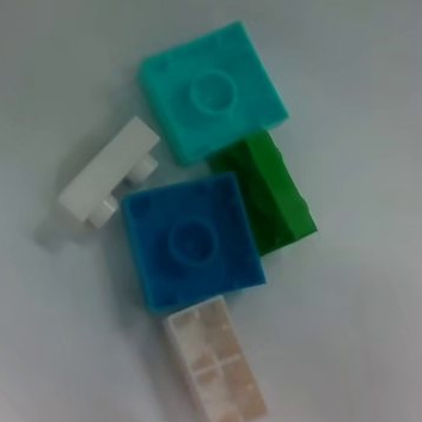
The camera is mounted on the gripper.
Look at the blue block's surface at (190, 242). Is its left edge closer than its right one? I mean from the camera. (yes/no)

Yes.

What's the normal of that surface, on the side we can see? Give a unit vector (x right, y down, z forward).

[0.20, -0.15, -0.97]

